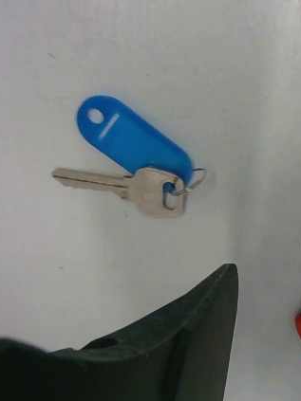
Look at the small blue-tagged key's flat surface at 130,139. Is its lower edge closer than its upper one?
no
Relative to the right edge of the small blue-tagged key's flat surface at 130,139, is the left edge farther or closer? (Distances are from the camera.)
farther
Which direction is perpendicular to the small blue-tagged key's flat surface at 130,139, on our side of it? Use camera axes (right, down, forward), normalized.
x=-0.21, y=0.40, z=-0.89
